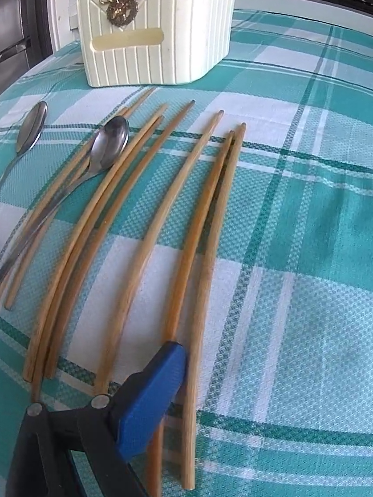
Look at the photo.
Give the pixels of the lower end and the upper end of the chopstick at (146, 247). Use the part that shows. (99, 396) and (223, 111)
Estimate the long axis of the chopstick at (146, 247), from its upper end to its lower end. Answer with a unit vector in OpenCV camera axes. x=-0.33, y=0.85, z=-0.42
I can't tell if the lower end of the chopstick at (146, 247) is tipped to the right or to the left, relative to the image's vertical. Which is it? To the left.
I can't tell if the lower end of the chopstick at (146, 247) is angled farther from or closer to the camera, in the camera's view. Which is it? Closer to the camera.
